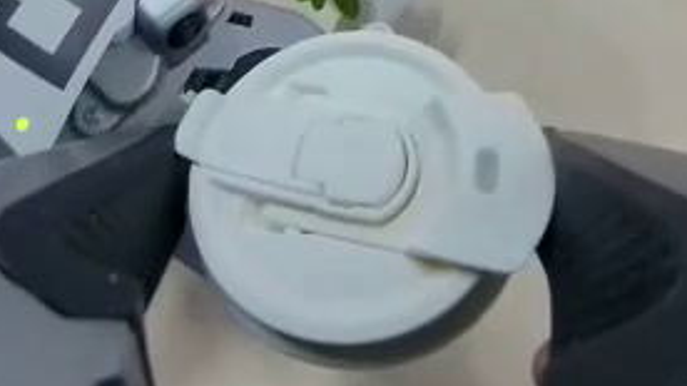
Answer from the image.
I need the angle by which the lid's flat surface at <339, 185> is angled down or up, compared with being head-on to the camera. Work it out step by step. Normal (right, down, forward): x=-0.10, y=-0.08, z=-0.99
Result: up by 5 degrees
